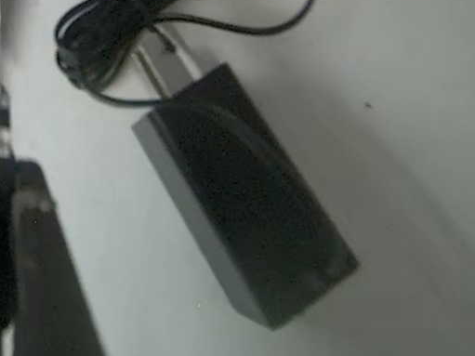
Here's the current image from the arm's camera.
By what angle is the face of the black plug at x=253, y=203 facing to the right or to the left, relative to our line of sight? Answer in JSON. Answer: {"direction": "right", "degrees": 13}
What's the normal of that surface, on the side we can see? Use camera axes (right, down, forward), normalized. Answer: (0.21, -0.06, -0.98)
